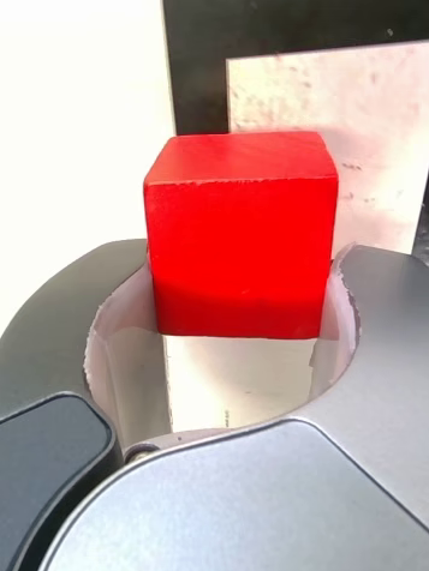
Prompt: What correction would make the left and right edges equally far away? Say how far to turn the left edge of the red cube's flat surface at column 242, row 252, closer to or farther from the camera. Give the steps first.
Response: Normal (right, down, forward): [-0.05, 0.44, -0.90]
Result: 0°

